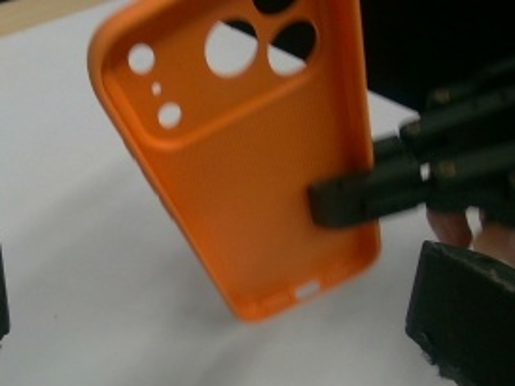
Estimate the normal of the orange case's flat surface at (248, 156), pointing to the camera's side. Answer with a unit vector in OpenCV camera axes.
x=0.38, y=0.54, z=-0.75
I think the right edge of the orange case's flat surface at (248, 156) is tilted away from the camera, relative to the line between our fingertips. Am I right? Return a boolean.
true
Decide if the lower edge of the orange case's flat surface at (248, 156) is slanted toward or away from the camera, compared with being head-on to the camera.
away
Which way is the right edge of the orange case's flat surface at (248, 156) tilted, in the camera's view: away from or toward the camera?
away
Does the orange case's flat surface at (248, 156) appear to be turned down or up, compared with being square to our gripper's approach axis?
down
